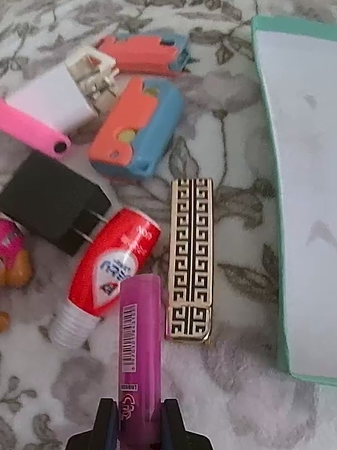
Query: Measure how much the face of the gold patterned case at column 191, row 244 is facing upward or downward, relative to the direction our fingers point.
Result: 18 deg up
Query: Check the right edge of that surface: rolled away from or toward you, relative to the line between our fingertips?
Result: toward
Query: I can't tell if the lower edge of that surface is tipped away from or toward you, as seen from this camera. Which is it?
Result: toward
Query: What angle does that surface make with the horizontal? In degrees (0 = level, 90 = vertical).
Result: 5 deg
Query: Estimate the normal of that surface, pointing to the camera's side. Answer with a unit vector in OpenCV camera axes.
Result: x=-0.12, y=-0.35, z=-0.93
